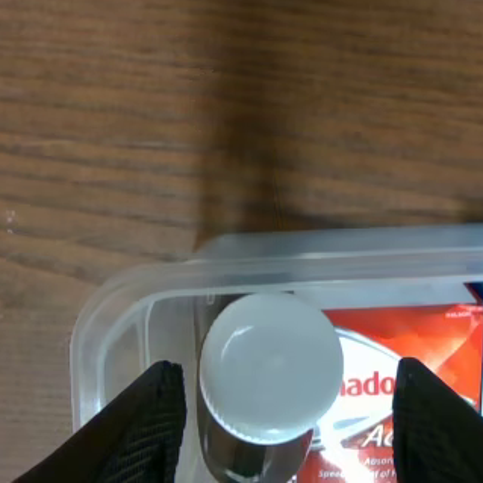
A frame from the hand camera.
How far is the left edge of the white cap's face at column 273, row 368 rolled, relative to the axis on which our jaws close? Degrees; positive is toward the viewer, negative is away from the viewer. 3
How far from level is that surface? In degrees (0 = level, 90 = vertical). 21 degrees.
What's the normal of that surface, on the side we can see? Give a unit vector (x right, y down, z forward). (-0.01, -0.18, -0.98)
